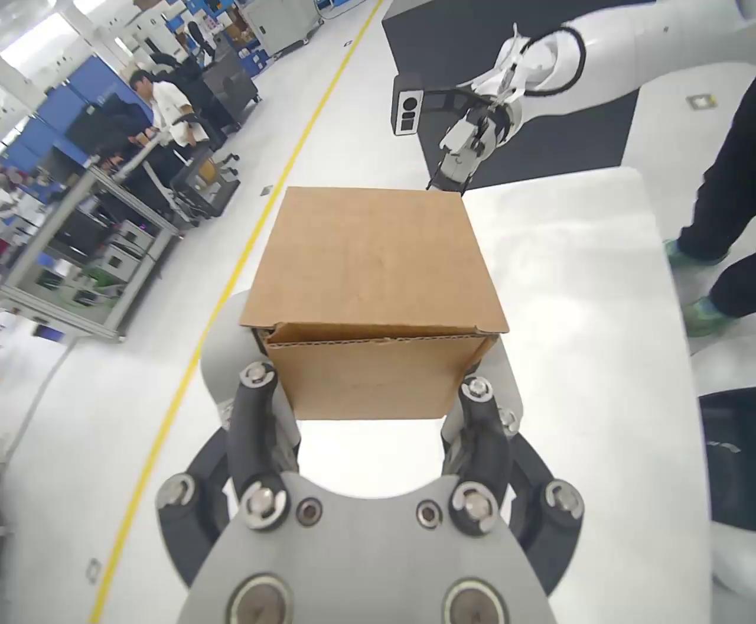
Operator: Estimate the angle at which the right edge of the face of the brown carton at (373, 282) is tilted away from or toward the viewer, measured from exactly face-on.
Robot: Away by 3°.
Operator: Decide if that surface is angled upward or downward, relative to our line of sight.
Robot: Up.
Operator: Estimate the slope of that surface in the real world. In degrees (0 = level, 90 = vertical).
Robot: 27°.
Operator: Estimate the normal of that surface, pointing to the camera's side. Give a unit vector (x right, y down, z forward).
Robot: (0.05, -0.61, -0.79)
